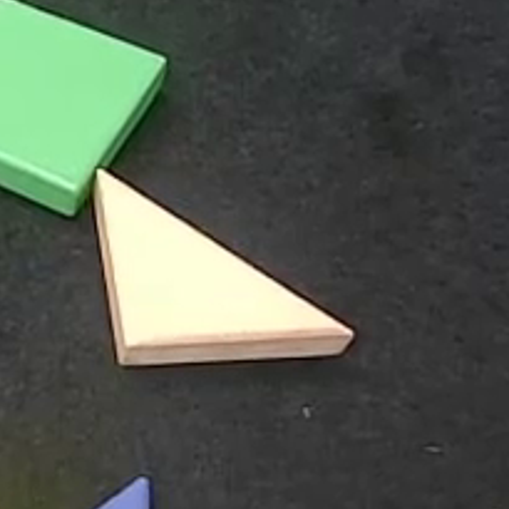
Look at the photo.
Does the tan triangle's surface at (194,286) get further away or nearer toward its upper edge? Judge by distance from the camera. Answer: Further away.
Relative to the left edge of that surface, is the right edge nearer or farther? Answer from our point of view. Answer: Farther.
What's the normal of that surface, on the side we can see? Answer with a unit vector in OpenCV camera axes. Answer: x=0.23, y=-0.52, z=-0.83
